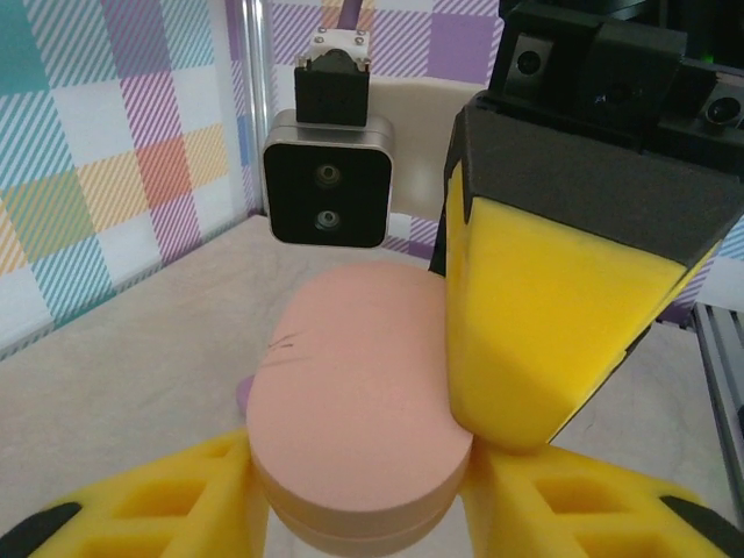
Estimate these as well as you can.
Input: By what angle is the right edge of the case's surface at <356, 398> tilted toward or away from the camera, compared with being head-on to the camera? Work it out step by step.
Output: Normal (right, down, forward): x=0.00, y=-0.70, z=-0.71
Result: 2 degrees toward the camera
